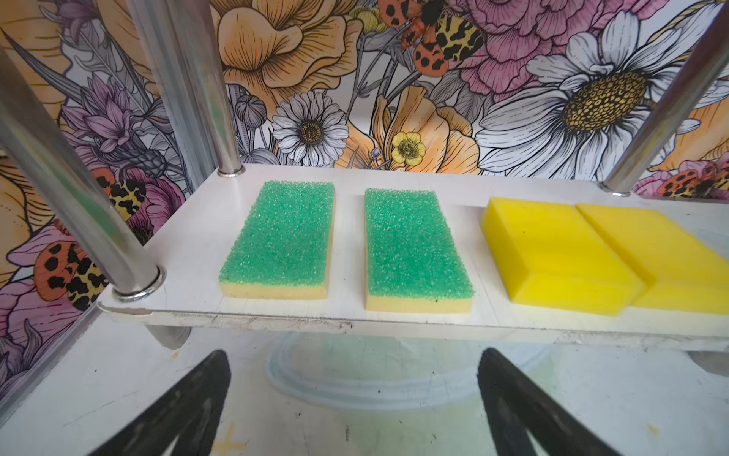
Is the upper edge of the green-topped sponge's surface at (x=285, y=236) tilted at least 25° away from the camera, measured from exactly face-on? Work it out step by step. Normal (right, down, forward): x=0.08, y=-0.77, z=-0.63
Result: yes
